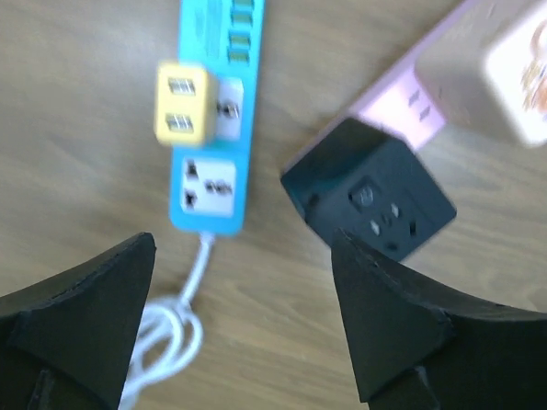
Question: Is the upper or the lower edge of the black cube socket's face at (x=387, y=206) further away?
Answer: Lower.

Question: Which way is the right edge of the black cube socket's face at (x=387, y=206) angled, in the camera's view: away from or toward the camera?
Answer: Away.

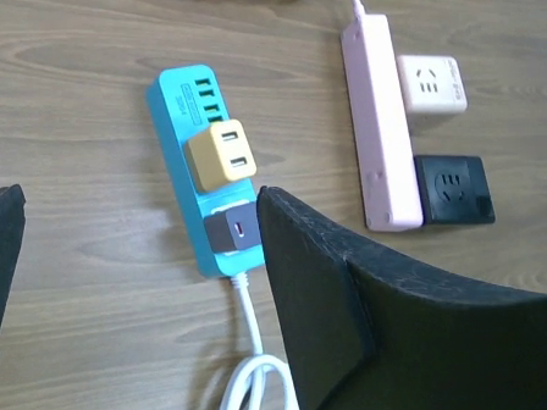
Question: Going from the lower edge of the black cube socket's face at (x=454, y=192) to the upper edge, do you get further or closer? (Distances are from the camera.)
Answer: Further.

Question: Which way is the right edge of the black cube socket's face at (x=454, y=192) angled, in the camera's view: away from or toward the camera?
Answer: Away.

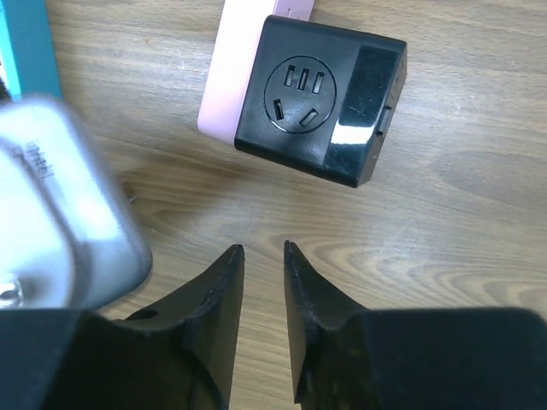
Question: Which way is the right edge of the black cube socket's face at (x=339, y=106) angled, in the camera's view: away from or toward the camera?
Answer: Toward.

